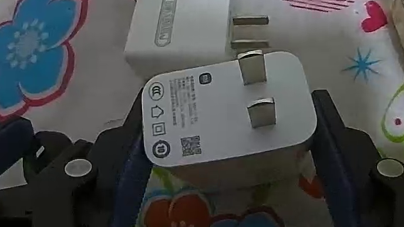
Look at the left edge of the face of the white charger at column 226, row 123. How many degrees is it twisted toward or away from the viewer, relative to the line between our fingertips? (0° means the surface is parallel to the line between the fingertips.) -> 6 degrees away from the viewer
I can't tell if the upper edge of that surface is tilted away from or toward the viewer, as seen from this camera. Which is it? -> away from the viewer
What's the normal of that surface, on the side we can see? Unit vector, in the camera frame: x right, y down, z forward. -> [-0.18, -0.35, -0.92]
